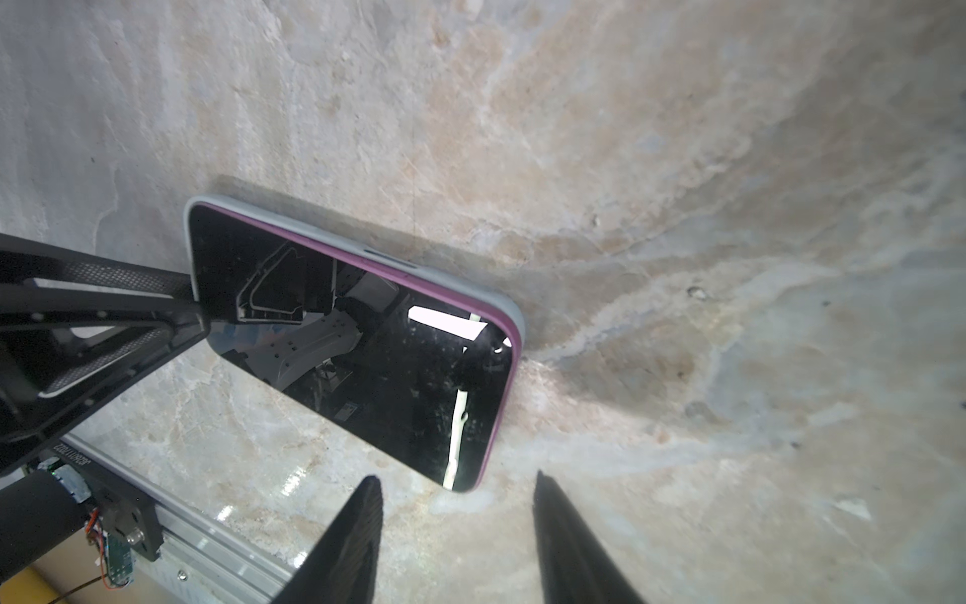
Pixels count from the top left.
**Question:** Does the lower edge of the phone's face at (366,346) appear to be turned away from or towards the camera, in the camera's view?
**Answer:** Away.

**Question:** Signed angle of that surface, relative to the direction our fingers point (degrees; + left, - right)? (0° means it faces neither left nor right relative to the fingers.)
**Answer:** 24

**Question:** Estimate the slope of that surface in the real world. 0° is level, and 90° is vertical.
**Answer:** 2°.

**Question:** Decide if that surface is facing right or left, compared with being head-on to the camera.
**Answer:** Left.

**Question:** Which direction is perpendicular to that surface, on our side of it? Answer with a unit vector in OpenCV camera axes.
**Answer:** (-0.32, 0.30, -0.90)

